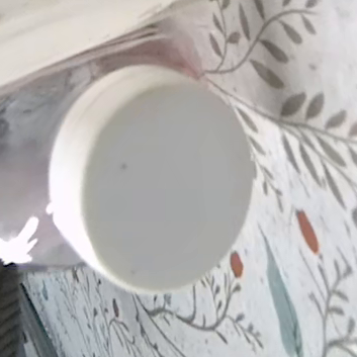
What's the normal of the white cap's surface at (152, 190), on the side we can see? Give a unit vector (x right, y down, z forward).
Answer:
(0.38, 0.24, -0.89)
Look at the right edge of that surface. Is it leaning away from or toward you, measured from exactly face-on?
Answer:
away
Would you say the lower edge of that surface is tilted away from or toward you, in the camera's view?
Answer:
away
